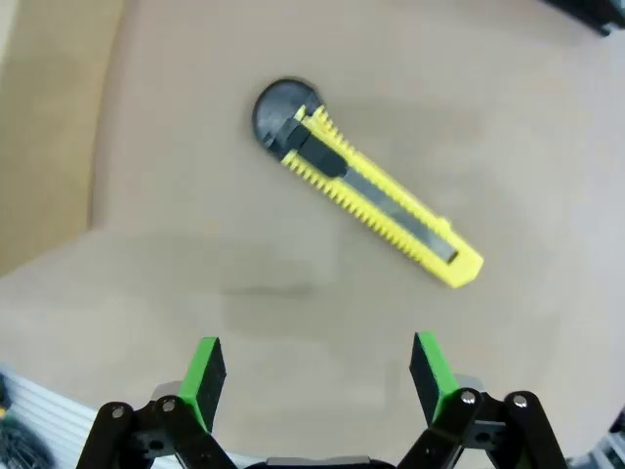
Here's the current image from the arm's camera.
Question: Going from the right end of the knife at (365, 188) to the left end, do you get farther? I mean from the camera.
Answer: No

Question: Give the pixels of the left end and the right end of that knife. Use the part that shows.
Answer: (255, 99) and (470, 283)

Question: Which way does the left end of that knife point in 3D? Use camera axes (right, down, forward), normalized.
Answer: [-0.77, -0.60, -0.19]

